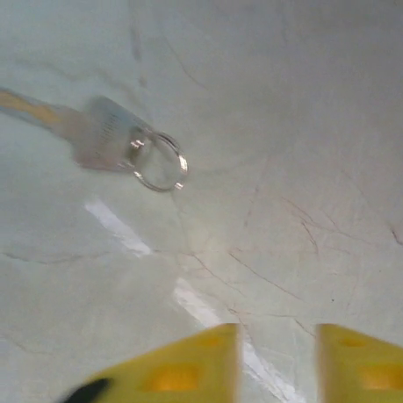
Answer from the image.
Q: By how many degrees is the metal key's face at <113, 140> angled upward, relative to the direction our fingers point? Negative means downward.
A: 13
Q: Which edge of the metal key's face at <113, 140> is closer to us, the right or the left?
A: The right edge
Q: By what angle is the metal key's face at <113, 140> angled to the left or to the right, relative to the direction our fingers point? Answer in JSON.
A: {"direction": "right", "degrees": 7}
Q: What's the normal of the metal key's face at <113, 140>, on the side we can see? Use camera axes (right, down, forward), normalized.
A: x=-0.09, y=0.20, z=-0.98
